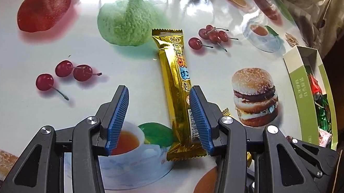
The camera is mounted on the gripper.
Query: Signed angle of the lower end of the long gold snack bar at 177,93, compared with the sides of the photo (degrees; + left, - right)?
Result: -8
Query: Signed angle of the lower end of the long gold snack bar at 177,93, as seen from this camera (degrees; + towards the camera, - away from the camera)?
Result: 16
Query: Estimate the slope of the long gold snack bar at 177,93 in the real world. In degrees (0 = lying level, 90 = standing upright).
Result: 0°
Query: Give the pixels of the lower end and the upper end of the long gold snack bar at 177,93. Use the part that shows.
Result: 186,159 and 167,27
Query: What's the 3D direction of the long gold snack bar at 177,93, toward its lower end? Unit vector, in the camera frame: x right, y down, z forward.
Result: (0.13, 0.97, -0.22)
